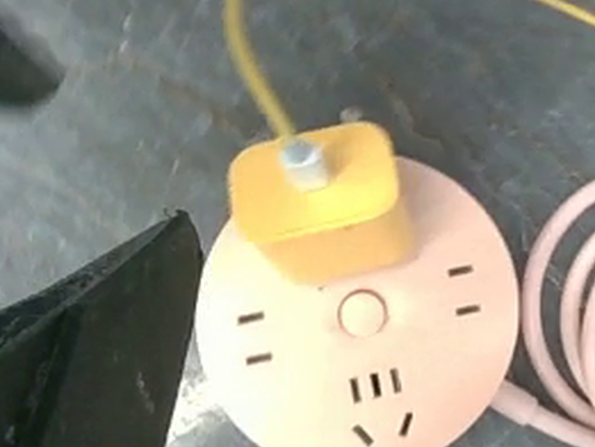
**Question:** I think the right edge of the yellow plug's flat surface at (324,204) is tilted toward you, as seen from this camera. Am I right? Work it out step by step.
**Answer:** Normal (right, down, forward): (-0.18, -0.28, -0.94)
Result: Yes.

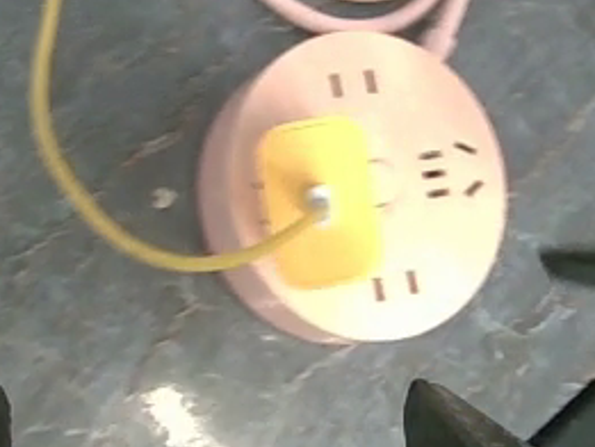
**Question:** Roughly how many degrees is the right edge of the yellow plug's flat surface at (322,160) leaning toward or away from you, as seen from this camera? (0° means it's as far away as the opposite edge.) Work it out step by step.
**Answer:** Normal (right, down, forward): (0.05, 0.02, -1.00)
Result: Away from me by 4 degrees.

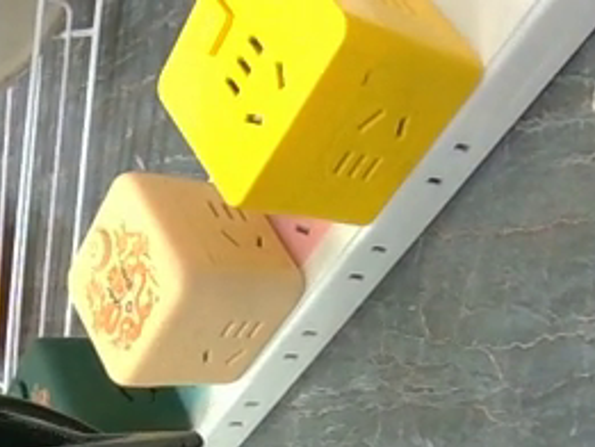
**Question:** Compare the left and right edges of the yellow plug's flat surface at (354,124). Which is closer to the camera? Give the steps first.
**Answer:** Normal (right, down, forward): (0.49, 0.65, -0.59)
Result: The left edge.

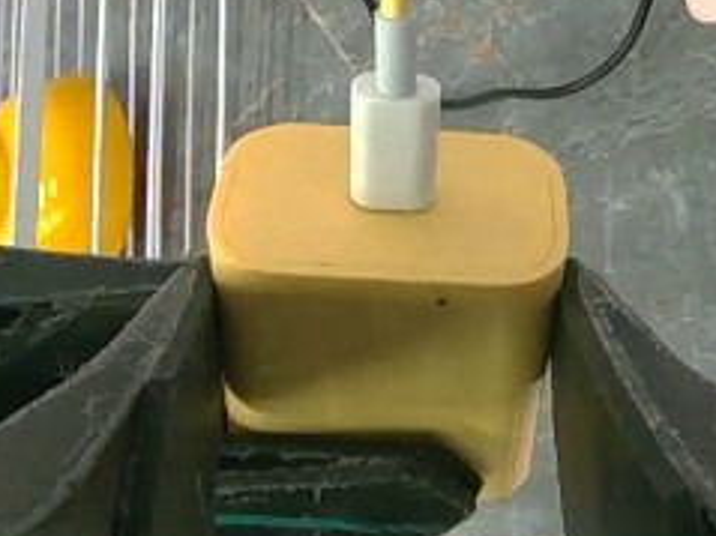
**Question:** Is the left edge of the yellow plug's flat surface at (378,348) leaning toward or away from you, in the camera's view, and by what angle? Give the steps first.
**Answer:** Normal (right, down, forward): (-0.07, 0.67, -0.74)
Result: Away from me by 5 degrees.

